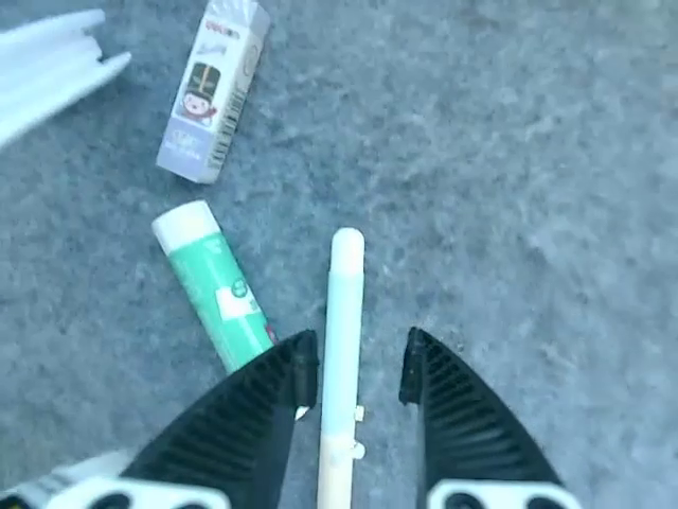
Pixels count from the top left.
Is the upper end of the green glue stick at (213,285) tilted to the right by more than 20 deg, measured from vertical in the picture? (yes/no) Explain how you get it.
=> Ends: upper (172,208); lower (253,359)
Result: No.
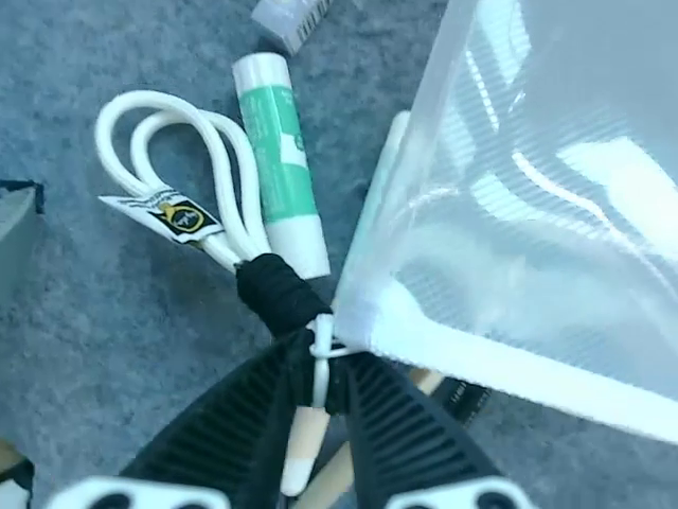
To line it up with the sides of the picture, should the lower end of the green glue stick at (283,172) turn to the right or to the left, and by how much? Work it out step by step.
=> Ends: lower (306,279); upper (257,53)
Result: Turn it to the left by 12 deg.
